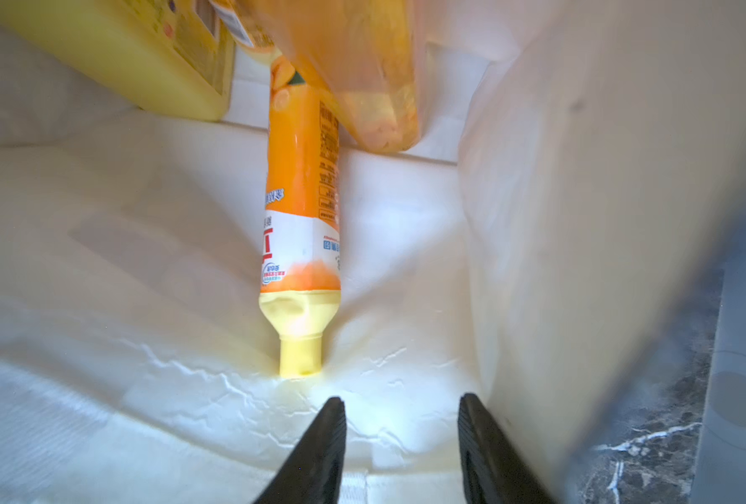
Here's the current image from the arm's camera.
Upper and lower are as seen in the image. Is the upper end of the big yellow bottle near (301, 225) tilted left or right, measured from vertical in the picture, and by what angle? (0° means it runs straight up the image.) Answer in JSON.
{"direction": "right", "degrees": 2}

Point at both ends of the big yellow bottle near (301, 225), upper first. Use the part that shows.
(306, 62) and (297, 377)

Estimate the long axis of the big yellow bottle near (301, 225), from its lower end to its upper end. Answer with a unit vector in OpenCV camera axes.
x=0.01, y=-1.00, z=0.06

